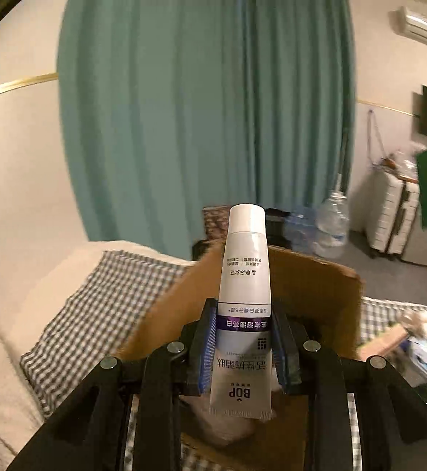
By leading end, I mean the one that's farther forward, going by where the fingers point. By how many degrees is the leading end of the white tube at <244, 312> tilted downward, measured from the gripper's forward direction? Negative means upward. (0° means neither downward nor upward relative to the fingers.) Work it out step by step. Ends: upper <248, 204>; lower <239, 418>
Axis, lower to upper (right, down, forward): x=0.09, y=-0.91, z=0.41
Fingers: x=0.11, y=-0.21, z=0.97
Result: -53
